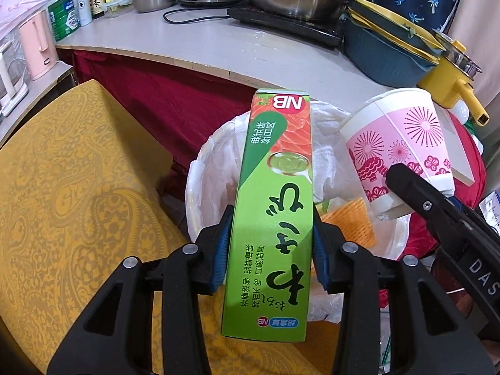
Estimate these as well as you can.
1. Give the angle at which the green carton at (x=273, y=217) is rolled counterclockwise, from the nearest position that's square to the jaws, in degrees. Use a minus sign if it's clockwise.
-8
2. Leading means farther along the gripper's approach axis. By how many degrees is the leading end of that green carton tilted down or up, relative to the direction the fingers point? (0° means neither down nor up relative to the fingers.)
45 deg up
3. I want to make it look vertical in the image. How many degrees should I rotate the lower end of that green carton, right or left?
turn it 5 deg right
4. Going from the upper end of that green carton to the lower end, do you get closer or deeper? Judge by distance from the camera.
closer
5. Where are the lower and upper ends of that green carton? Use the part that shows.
(x=261, y=340) and (x=283, y=90)
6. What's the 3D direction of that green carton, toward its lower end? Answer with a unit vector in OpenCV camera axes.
[-0.13, 0.93, -0.34]
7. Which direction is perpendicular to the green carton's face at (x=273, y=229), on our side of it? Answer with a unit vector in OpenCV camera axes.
[-0.09, -0.35, -0.93]
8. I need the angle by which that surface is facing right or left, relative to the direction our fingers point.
2 deg left
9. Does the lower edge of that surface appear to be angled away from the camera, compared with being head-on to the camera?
no
